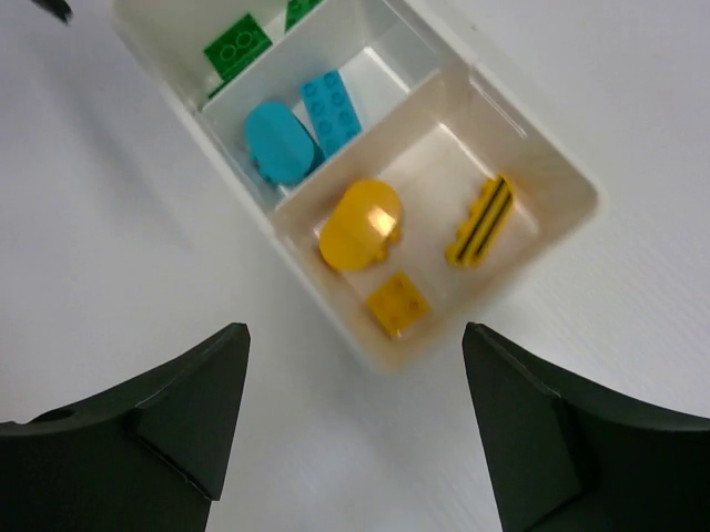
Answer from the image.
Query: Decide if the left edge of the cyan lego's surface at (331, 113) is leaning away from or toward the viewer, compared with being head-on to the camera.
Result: Away from the viewer.
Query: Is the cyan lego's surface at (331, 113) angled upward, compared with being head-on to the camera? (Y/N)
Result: Y
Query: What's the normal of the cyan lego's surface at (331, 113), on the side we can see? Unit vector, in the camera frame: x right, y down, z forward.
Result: [-0.23, -0.16, -0.96]
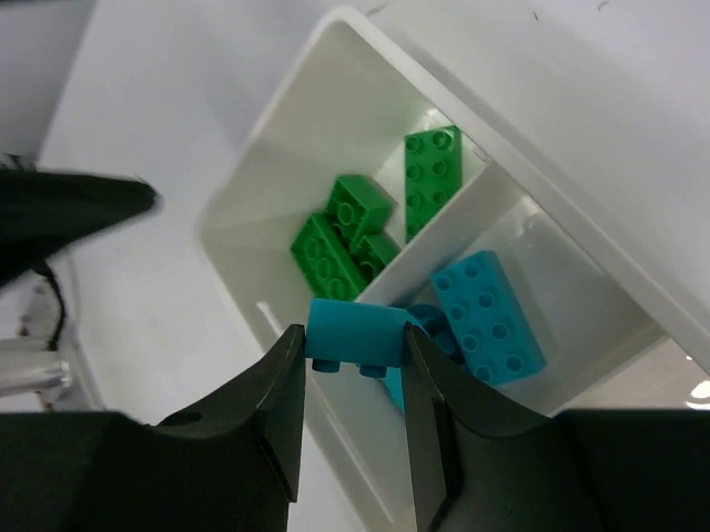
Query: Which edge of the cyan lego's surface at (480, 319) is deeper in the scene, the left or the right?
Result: The left edge.
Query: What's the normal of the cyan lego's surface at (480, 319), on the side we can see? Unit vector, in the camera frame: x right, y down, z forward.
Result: [-0.56, -0.03, -0.83]
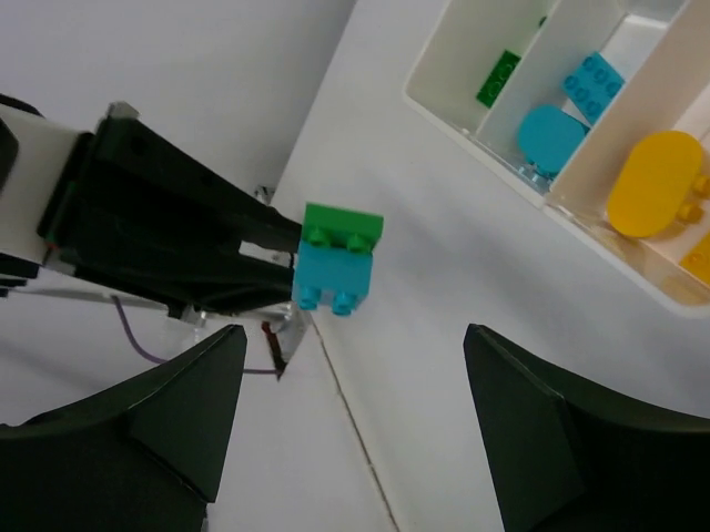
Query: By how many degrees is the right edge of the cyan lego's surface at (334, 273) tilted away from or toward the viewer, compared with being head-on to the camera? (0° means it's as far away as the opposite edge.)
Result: 5° toward the viewer.
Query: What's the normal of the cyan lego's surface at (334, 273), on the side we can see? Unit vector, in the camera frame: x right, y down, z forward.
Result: [-0.04, -0.18, -0.98]
